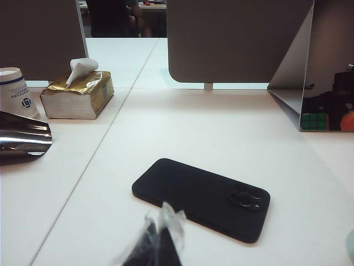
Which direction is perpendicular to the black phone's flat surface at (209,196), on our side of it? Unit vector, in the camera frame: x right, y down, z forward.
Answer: x=-0.03, y=-0.86, z=-0.52
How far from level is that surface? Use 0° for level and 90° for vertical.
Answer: 2 deg
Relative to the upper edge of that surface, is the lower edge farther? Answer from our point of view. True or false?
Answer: false
